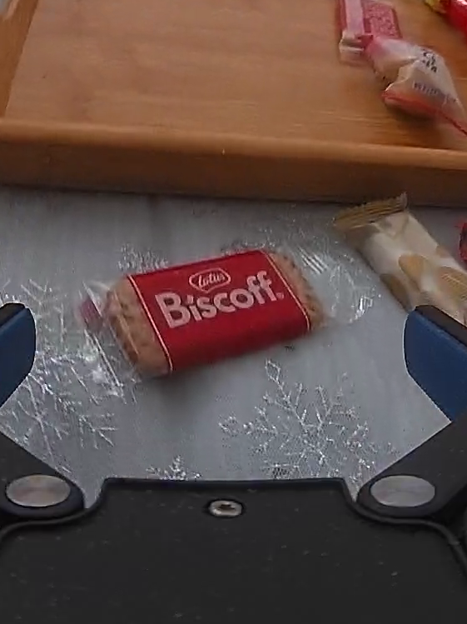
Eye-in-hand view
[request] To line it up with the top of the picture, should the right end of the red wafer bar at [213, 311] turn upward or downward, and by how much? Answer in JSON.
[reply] {"turn": "down", "degrees": 13}
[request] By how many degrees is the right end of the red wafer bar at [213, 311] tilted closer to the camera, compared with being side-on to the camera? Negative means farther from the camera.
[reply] -26
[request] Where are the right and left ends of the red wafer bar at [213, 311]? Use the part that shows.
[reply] [317, 284] and [108, 334]
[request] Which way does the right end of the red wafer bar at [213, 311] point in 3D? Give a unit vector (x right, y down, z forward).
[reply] x=0.87, y=-0.22, z=0.45
